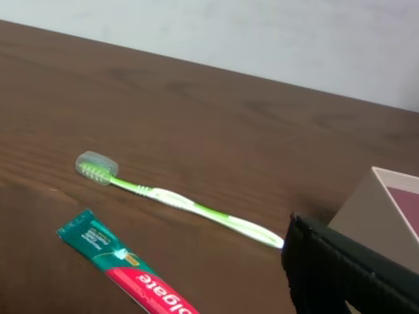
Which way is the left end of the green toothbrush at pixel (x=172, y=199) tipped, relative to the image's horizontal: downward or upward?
upward
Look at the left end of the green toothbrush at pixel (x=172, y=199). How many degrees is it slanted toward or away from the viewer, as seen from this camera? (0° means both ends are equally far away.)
toward the viewer by 5°
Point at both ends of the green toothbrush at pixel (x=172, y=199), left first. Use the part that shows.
(x=75, y=163) and (x=284, y=241)
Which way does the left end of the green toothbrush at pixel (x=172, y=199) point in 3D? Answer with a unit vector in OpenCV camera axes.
[-0.94, -0.33, -0.14]
